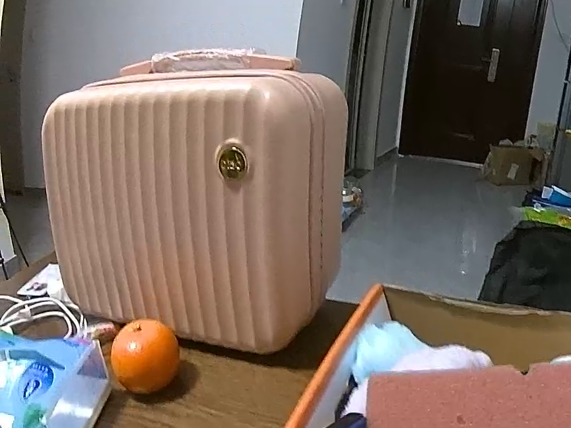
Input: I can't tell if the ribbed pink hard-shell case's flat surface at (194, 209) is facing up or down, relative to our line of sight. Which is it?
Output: Down
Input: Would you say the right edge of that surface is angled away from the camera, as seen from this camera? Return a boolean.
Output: False
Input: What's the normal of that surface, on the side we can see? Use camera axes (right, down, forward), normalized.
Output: (-0.41, 0.30, -0.86)
